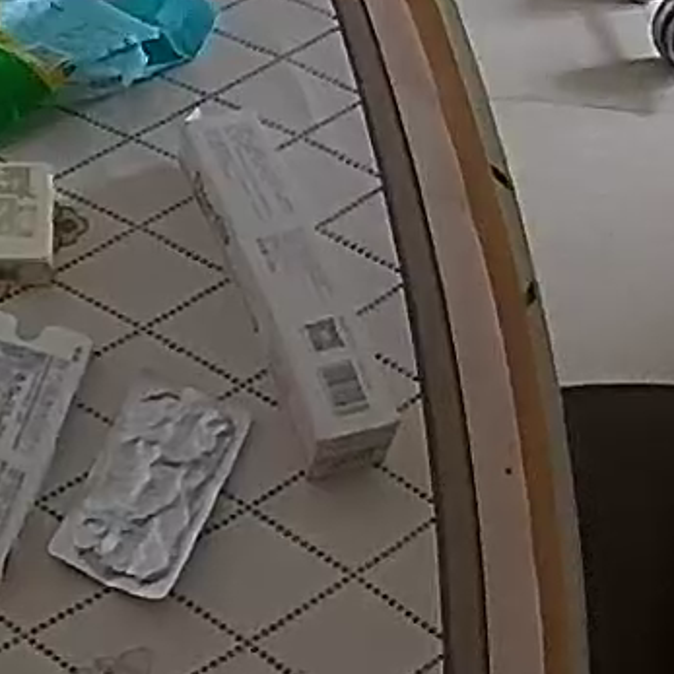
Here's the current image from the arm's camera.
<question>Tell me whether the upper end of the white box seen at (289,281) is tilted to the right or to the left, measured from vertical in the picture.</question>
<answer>left</answer>
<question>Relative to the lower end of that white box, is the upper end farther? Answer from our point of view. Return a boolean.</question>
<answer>true</answer>
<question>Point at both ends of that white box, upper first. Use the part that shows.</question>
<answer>(207,102) and (358,466)</answer>
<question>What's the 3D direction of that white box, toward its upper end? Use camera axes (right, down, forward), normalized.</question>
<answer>x=-0.35, y=-0.78, z=0.52</answer>
